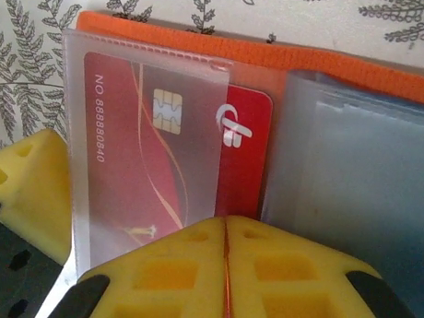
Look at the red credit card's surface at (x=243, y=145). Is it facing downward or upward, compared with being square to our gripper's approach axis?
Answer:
upward
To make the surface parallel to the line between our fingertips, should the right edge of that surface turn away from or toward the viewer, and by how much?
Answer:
turn it 27 degrees away from the viewer
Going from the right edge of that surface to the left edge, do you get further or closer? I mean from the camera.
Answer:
further
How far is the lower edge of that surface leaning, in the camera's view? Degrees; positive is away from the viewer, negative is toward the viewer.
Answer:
22
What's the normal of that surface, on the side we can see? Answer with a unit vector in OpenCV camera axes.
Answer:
(-0.47, 0.38, -0.80)
